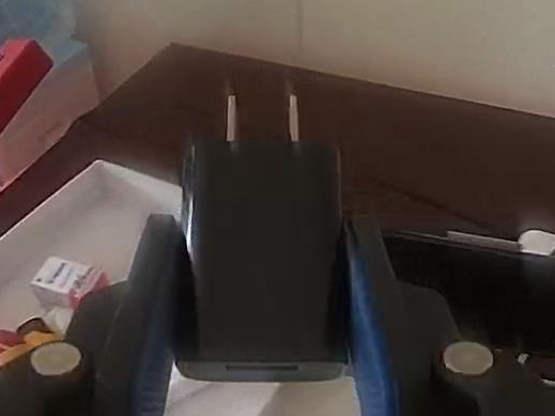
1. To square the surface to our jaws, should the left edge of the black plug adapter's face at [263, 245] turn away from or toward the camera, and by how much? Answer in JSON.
{"turn": "away", "degrees": 2}
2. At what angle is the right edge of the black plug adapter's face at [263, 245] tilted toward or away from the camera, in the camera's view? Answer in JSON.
{"direction": "away", "degrees": 3}
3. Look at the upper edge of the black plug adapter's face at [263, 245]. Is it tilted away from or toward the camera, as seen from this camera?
Away.
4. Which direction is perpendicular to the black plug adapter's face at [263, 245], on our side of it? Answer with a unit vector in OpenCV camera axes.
[0.06, -0.35, -0.93]
